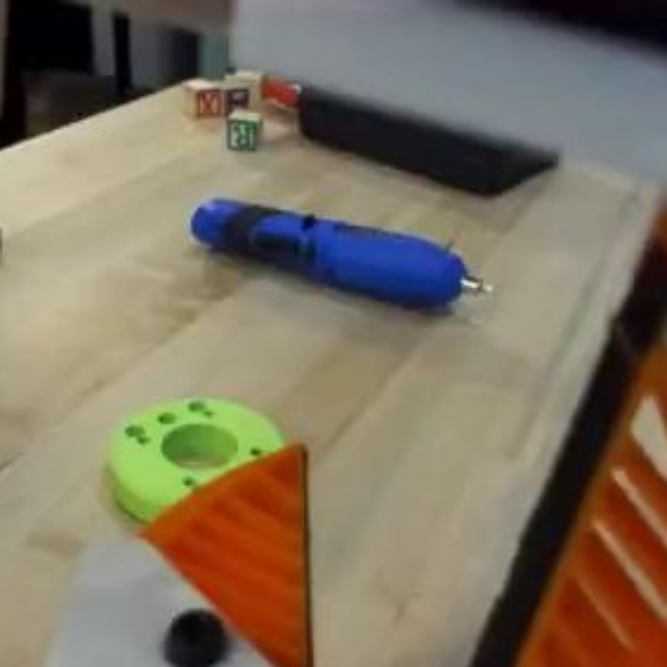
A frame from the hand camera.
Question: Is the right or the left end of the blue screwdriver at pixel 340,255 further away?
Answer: left

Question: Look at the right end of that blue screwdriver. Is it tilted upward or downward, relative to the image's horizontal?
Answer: down

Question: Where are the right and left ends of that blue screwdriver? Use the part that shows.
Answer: 488,294 and 192,216

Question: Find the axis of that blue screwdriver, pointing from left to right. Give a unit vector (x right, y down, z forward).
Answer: x=0.90, y=0.27, z=-0.34

